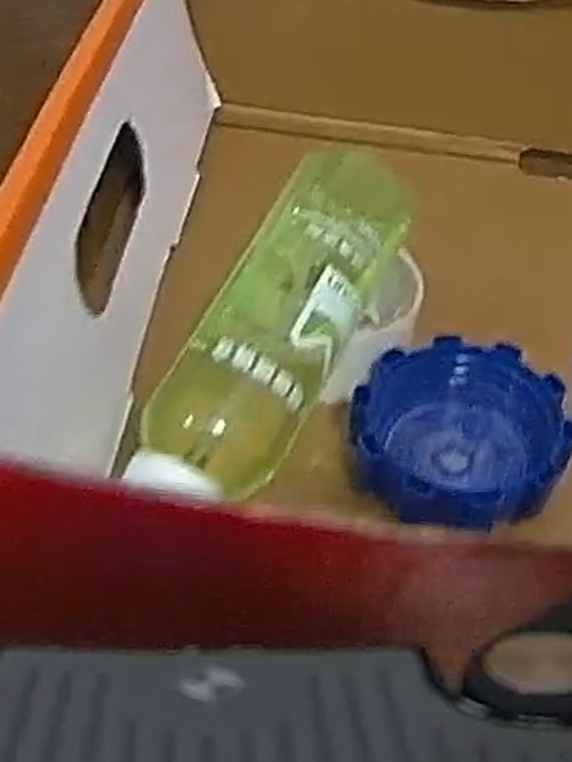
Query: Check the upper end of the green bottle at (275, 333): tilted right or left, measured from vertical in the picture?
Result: right
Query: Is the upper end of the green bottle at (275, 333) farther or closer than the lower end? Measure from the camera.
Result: farther
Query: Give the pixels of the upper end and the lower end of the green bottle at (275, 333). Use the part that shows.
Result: (374, 155) and (172, 508)
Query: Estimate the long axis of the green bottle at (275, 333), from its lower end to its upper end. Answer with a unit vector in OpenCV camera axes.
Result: (0.45, -0.82, 0.37)
